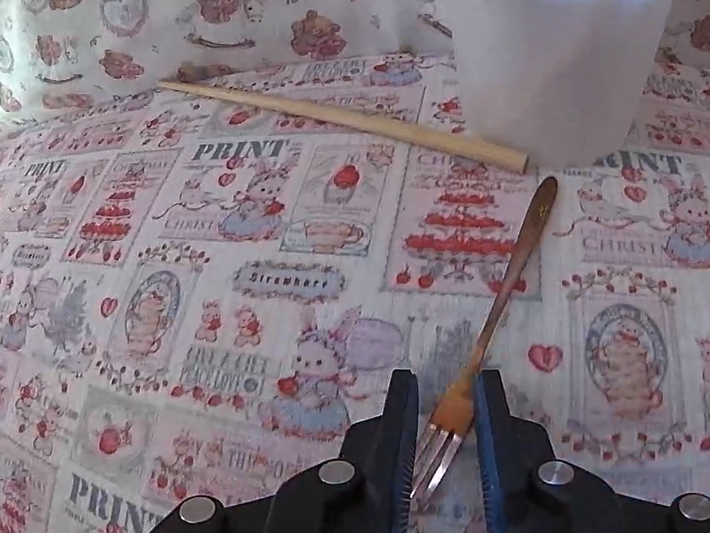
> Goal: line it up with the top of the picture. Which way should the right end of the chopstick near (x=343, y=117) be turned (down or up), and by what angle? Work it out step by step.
Ends: right (x=527, y=165); left (x=158, y=85)
Result: Turn it 12° up.
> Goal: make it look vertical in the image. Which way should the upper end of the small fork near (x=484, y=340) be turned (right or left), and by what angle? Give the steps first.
Ends: upper (x=552, y=177); lower (x=409, y=500)
Result: Turn it 24° left.
